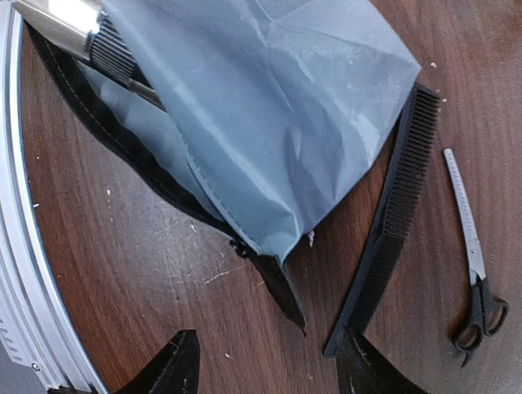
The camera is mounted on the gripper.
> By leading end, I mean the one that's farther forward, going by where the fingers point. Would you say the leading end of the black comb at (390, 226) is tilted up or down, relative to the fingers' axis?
Up.
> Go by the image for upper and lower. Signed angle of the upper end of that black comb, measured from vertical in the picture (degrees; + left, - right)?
-19
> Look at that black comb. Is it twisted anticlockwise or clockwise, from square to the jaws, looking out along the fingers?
Clockwise.
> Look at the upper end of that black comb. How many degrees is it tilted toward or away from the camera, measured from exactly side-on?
Toward the camera by 8°.
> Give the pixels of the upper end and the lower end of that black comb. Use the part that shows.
(425, 86) and (332, 360)
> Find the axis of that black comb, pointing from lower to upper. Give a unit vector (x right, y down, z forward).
(0.27, -0.95, -0.14)
